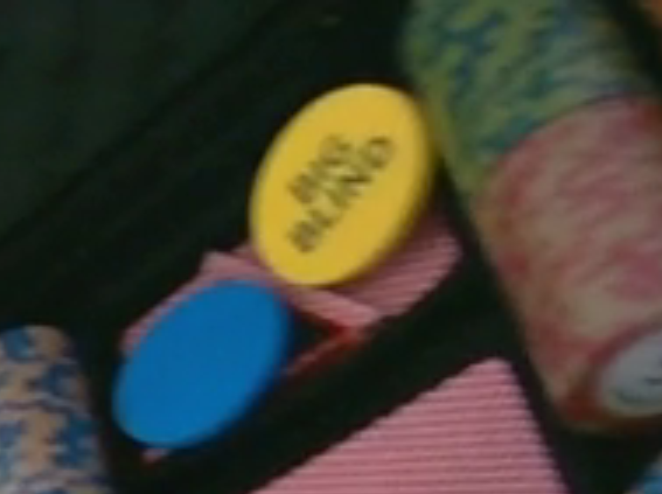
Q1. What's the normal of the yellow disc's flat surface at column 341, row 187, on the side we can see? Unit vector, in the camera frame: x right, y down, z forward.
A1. x=-0.64, y=-0.14, z=-0.75

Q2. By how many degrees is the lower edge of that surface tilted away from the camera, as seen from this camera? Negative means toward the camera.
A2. -12

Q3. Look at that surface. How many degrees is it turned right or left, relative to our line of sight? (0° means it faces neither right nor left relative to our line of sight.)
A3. left by 40°

